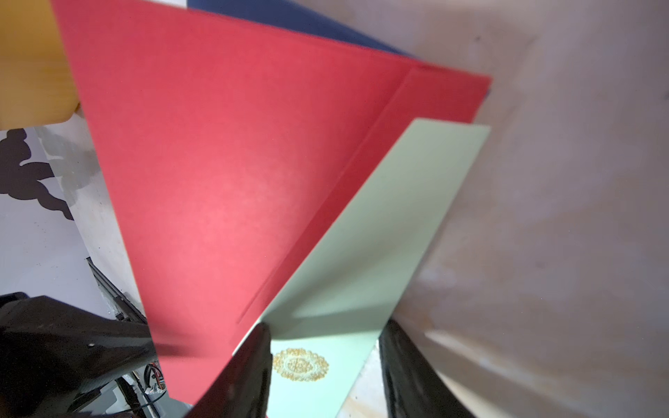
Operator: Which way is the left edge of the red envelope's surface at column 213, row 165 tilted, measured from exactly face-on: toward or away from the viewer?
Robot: Away from the viewer.
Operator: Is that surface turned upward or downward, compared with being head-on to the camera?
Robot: Downward.
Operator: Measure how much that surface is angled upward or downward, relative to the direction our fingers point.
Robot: 2 degrees downward.
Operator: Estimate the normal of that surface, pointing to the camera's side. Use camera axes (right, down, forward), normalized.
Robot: [-0.18, 0.49, -0.85]
